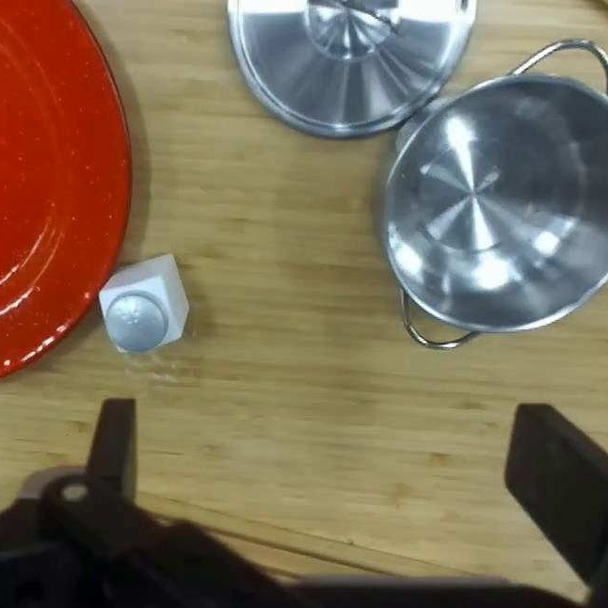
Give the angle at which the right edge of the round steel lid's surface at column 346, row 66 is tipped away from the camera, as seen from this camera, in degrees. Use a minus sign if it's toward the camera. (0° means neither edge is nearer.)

7

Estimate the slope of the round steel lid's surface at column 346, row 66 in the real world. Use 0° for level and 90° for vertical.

2 degrees

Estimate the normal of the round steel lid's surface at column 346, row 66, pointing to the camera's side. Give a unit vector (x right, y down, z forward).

[0.07, 0.29, -0.95]

